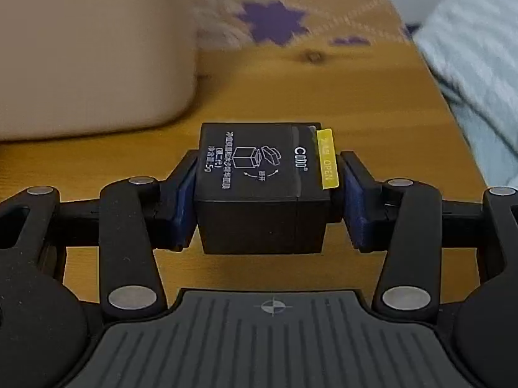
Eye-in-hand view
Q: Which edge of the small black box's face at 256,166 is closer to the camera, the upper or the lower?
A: the lower edge
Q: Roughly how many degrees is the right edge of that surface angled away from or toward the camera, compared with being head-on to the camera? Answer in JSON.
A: {"direction": "away", "degrees": 1}
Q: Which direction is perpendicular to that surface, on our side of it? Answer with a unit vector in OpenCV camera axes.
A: x=0.01, y=-0.55, z=-0.83
